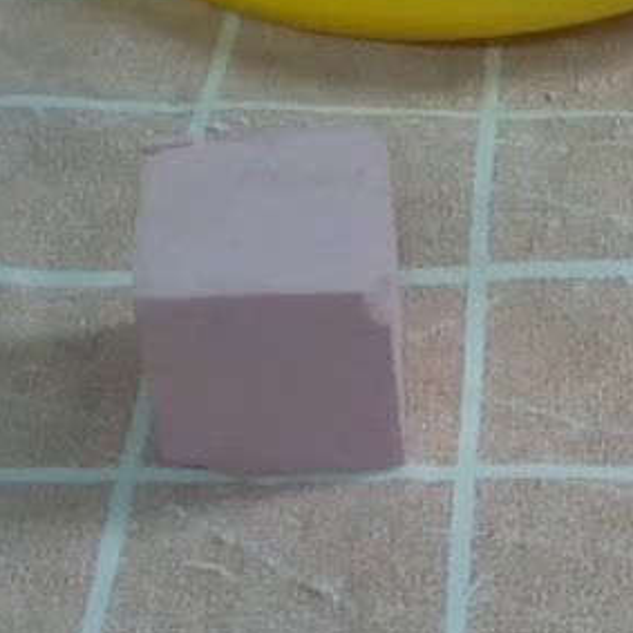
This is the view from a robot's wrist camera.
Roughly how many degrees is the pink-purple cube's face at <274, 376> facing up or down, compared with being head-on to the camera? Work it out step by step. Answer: Normal (right, down, forward): (-0.07, 0.70, -0.71)
Result: down by 46°
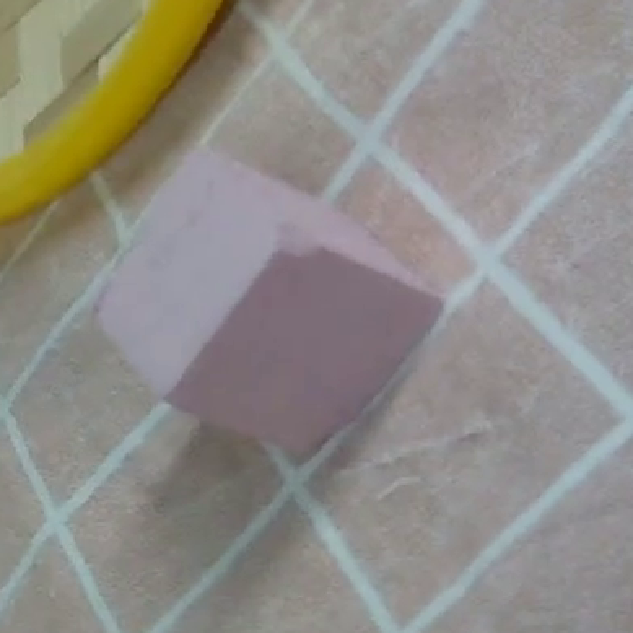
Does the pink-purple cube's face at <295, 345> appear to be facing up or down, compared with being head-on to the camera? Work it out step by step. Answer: Normal (right, down, forward): (0.43, 0.52, -0.74)
Result: down
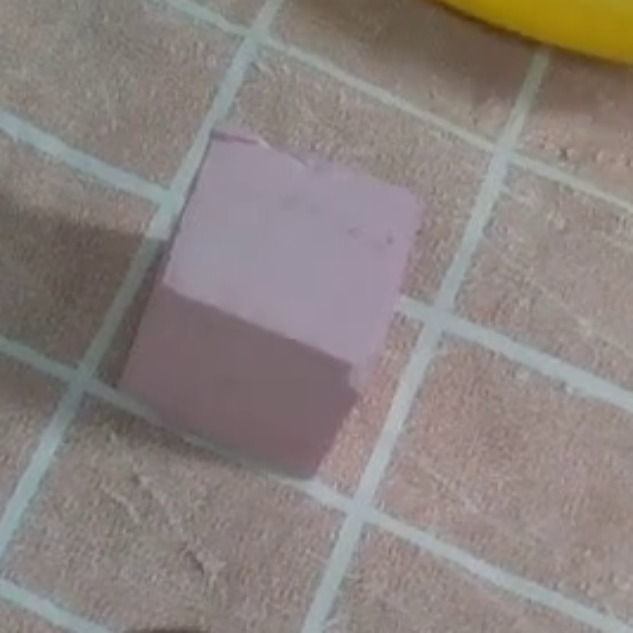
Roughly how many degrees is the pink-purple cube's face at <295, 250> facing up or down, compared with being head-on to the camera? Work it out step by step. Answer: Normal (right, down, forward): (0.29, -0.53, -0.80)
Result: up by 35°
